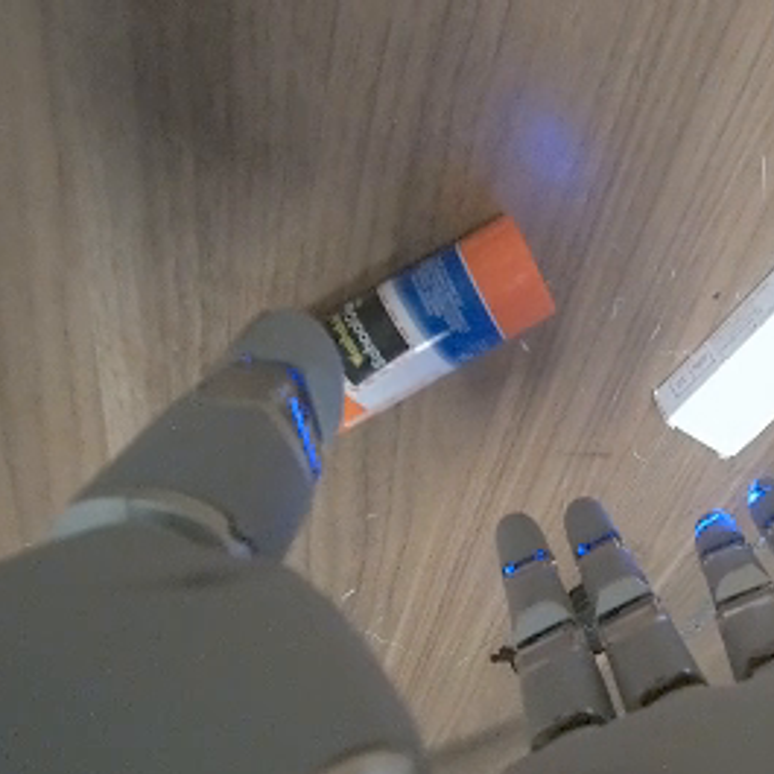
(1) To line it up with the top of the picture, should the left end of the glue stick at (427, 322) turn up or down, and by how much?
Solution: Turn it up by 32 deg.
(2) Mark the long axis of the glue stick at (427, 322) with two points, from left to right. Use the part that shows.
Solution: (317, 392) and (531, 256)
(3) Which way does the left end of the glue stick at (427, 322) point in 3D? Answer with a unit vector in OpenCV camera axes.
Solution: x=-0.83, y=0.53, z=0.19
